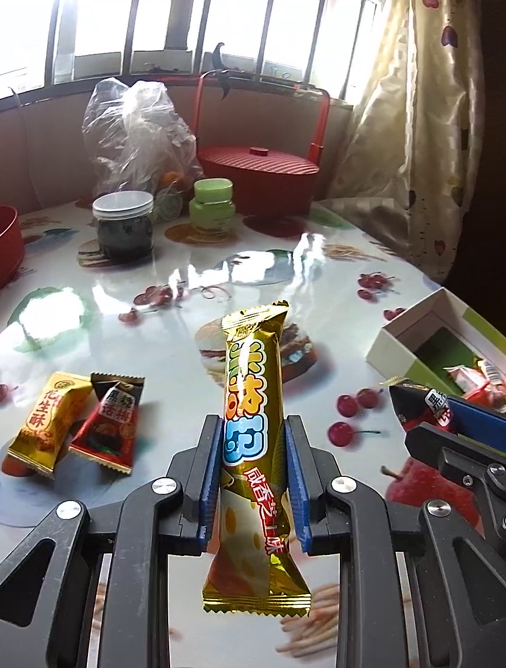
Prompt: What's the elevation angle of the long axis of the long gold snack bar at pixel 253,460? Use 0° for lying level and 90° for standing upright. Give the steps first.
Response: Ends: lower 251,617; upper 254,301
Axis, upper to lower (right, down, forward): [-0.01, 0.78, -0.62]
Up: [0.13, -0.72, -0.68]
Result: 8 degrees

